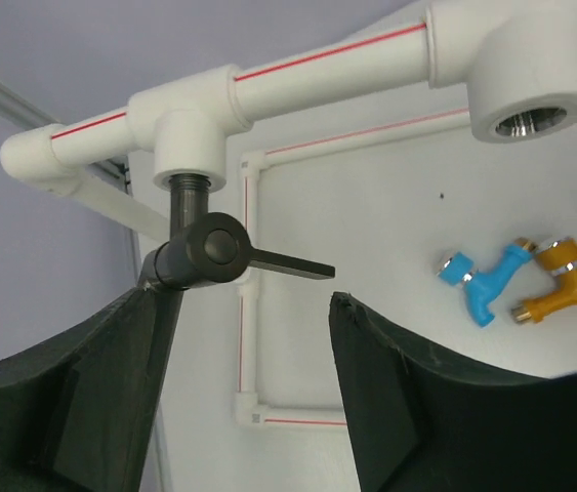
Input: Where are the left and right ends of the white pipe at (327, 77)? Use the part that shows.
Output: (237, 100) and (428, 51)
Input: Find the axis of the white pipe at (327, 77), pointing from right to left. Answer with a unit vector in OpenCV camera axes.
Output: (-0.95, 0.10, 0.29)
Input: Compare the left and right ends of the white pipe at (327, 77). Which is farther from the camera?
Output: Left
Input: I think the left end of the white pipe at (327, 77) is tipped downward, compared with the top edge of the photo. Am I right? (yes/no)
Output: Yes
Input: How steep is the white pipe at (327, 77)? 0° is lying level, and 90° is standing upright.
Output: 2°
